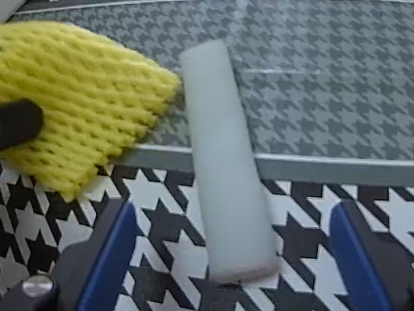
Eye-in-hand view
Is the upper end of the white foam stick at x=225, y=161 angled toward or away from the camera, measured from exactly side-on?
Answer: away
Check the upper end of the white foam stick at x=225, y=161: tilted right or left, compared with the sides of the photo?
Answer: left
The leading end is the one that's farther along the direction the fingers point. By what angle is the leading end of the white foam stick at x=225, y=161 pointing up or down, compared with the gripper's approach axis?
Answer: up by 37°
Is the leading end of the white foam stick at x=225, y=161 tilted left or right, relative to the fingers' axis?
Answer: left
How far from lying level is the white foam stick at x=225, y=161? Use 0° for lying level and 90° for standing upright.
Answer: 4°
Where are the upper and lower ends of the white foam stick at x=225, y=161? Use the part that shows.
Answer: x=204, y=42 and x=247, y=279
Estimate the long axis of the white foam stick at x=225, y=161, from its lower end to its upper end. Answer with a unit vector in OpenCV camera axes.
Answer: [-0.13, -0.85, 0.51]
